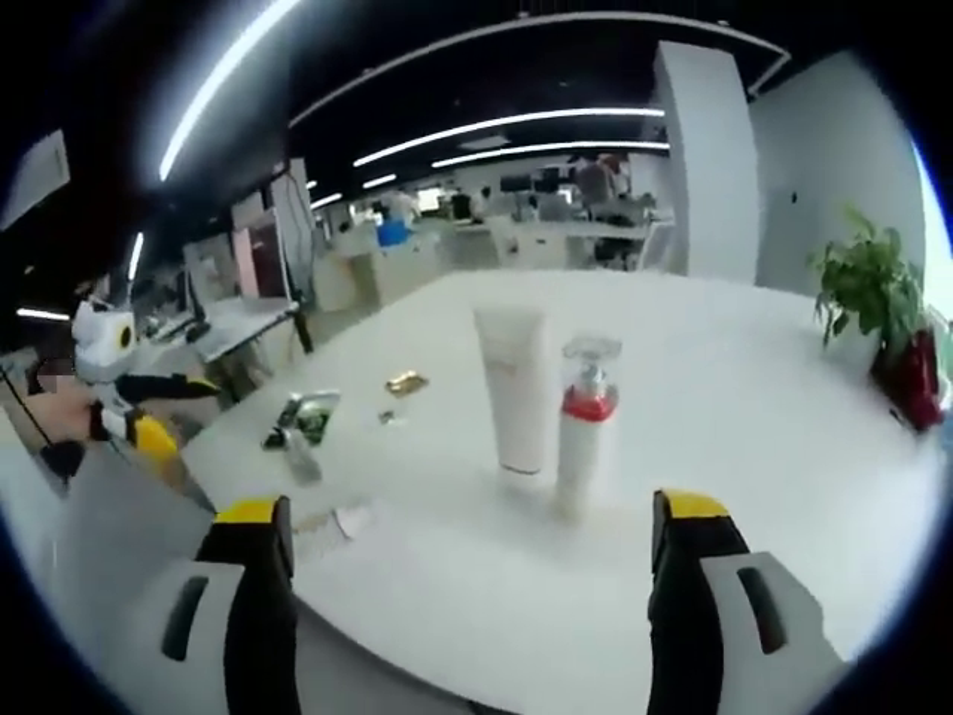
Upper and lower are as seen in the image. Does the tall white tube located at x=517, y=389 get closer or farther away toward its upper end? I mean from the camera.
Closer.
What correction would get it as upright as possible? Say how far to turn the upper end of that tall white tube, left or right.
0°.
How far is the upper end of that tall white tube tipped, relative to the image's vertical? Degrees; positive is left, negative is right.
4
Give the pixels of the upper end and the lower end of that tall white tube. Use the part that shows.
x=510, y=305 and x=522, y=473
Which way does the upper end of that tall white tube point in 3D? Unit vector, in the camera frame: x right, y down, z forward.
(-0.12, -0.91, -0.40)
